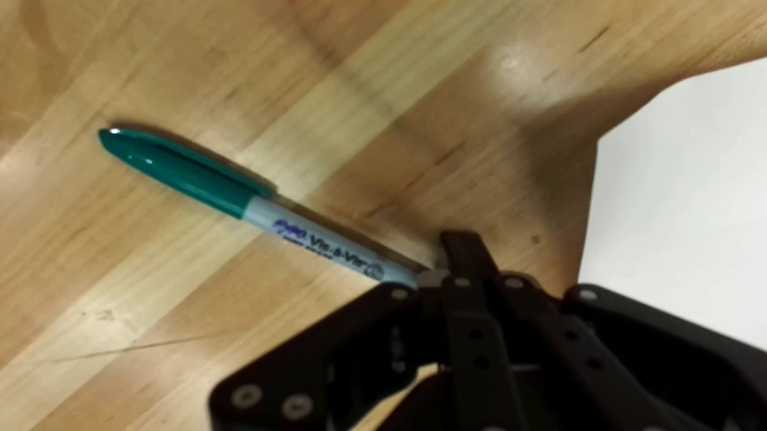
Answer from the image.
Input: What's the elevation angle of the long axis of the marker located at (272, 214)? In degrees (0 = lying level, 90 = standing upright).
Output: 1°
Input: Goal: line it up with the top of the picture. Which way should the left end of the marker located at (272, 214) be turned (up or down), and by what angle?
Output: turn it down by 27°
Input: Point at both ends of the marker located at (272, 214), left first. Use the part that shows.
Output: (101, 126) and (415, 288)
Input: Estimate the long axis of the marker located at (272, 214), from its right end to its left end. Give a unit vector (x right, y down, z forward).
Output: (-0.86, -0.47, -0.20)
